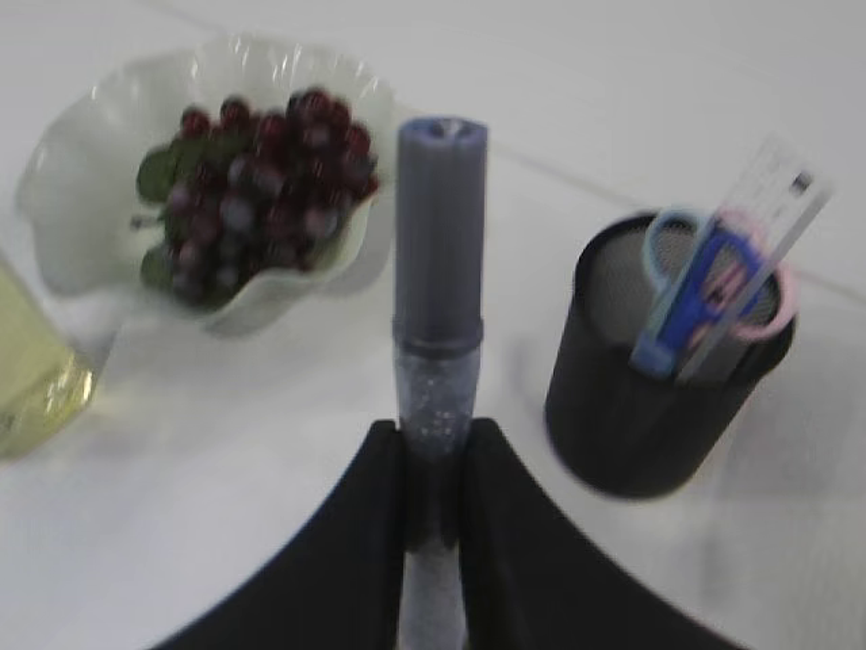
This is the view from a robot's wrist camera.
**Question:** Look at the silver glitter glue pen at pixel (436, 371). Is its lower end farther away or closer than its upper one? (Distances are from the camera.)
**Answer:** farther away

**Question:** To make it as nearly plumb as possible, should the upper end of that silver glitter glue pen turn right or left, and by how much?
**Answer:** turn it 7 degrees left

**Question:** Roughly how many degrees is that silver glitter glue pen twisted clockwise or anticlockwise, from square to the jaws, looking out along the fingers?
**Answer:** 1 degree clockwise

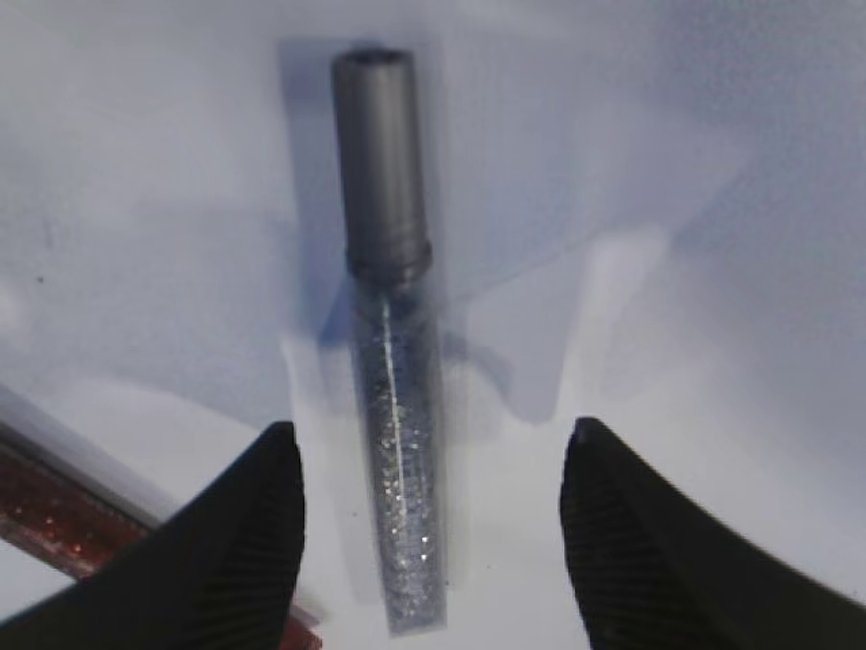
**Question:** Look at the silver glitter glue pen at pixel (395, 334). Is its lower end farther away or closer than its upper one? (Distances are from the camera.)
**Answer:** farther away

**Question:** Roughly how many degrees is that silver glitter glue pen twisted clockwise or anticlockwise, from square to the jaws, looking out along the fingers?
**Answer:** 2 degrees anticlockwise

